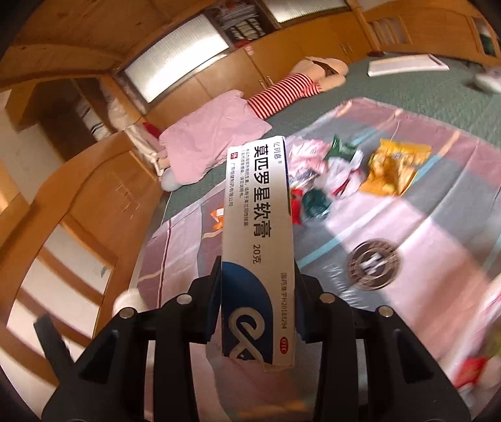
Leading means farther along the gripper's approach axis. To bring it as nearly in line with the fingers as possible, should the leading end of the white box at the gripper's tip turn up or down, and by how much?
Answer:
turn it 58° down
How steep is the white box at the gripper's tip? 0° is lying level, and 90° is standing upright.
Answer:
27°
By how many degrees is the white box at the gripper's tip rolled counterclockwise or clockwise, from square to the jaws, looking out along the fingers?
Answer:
1° counterclockwise
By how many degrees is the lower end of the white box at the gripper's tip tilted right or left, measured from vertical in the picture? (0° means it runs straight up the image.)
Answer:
1° right
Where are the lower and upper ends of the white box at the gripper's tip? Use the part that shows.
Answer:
[258, 368] and [255, 136]
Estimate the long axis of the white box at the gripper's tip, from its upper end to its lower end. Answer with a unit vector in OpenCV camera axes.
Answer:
[0.00, 0.95, -0.30]
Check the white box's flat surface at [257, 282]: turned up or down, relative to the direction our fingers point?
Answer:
up
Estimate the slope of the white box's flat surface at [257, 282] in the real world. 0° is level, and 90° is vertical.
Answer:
31°
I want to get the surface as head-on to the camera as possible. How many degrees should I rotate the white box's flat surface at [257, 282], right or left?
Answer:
turn it 17° right
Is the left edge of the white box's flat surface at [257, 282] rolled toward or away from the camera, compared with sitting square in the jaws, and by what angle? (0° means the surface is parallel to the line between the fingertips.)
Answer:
17° away
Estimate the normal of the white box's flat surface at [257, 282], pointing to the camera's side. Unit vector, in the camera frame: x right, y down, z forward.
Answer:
[-0.32, -0.30, -0.90]
